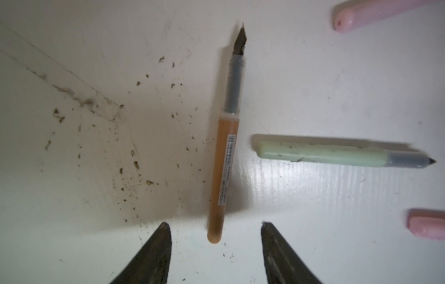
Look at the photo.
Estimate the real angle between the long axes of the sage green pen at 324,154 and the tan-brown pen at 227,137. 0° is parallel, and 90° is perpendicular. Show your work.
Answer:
Ends: right 436,162; left 256,149
Axis, left to right (right, down, forward): (1.00, 0.07, 0.07)
Other ends: upper 242,26; lower 212,243
Other axis, lower to upper: (0.14, -0.97, -0.22)
Result: 87 deg
